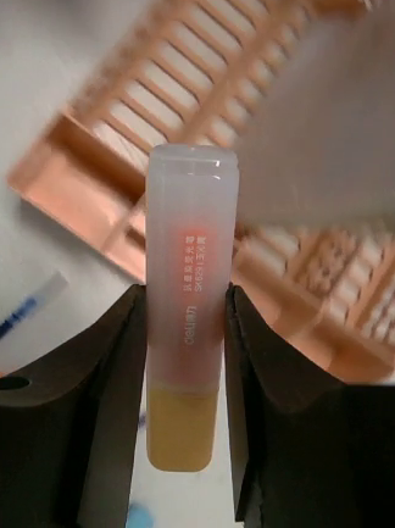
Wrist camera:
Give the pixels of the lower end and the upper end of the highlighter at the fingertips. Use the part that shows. 181,471 and 191,146
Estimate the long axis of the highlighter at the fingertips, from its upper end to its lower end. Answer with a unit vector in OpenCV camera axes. (-0.04, 0.93, 0.37)
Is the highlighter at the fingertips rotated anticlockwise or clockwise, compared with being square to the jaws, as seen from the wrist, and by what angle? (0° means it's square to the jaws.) clockwise by 2 degrees
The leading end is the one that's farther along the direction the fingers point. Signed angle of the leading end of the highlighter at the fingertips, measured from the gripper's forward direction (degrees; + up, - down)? 58
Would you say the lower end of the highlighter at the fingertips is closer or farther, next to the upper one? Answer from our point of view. farther
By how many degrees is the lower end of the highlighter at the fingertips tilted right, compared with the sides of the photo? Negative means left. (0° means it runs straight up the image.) -2
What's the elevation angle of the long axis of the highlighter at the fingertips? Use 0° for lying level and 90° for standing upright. 20 degrees
